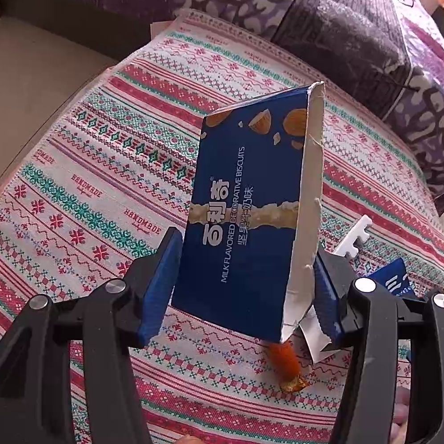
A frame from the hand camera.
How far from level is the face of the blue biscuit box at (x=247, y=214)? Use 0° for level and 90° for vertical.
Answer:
52 degrees
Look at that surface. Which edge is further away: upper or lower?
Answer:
upper
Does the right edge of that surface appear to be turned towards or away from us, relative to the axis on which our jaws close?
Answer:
towards
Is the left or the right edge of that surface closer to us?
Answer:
right
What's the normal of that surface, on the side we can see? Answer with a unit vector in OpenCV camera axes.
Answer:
x=-0.63, y=-0.14, z=-0.76
